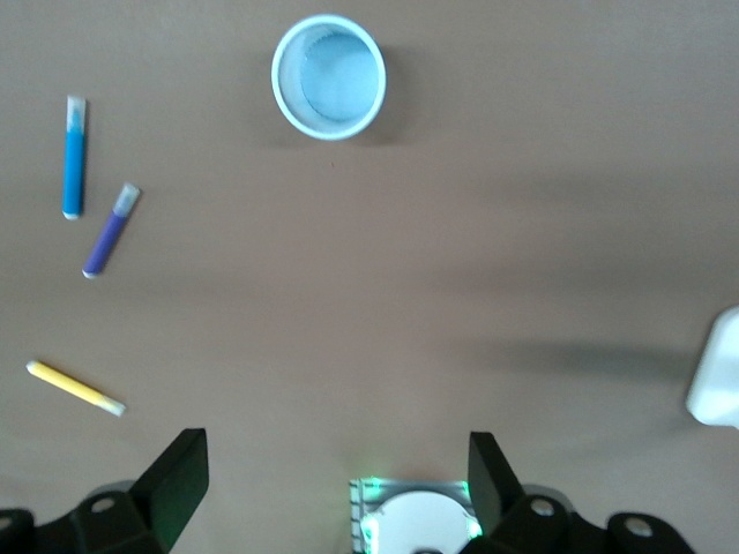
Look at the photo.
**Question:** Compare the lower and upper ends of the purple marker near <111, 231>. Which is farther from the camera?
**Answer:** Lower

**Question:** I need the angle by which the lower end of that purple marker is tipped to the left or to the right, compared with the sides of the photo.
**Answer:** Left by 26 degrees

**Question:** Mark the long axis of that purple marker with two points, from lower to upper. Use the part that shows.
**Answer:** <88, 278> and <133, 185>

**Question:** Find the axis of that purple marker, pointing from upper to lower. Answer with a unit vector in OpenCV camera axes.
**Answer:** [-0.58, 0.74, 0.35]

